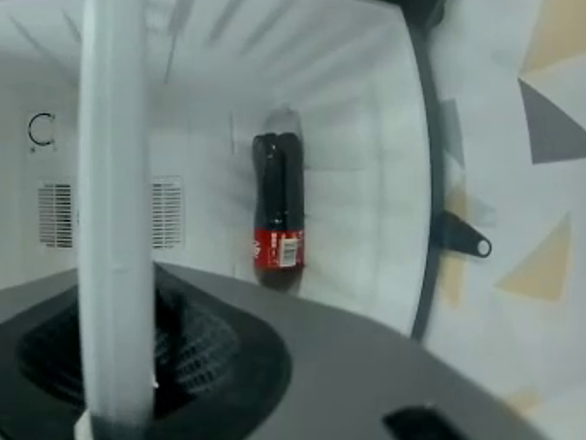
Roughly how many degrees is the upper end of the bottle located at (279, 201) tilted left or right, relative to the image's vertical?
Left by 1°
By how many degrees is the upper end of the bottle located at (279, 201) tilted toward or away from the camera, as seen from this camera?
Toward the camera by 3°
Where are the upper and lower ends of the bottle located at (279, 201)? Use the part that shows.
(276, 132) and (278, 273)
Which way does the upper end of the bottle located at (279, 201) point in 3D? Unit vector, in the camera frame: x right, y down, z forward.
[0.00, -0.99, -0.11]
